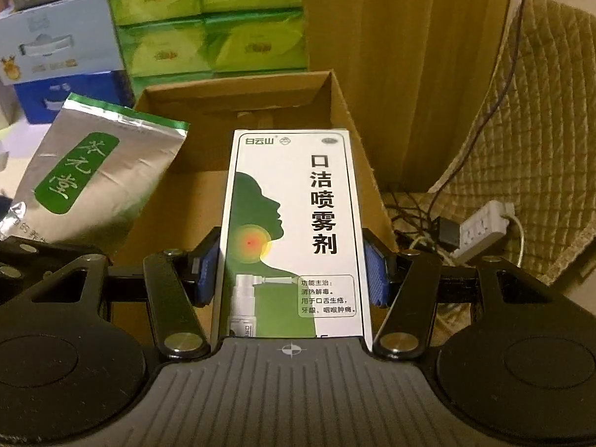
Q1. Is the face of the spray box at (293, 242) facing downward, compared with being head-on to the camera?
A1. No.

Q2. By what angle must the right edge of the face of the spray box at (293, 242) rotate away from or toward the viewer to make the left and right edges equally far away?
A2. Turn it 1 degree toward the viewer.

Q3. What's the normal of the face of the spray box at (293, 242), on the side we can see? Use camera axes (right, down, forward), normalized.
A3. (0.02, -0.50, -0.86)

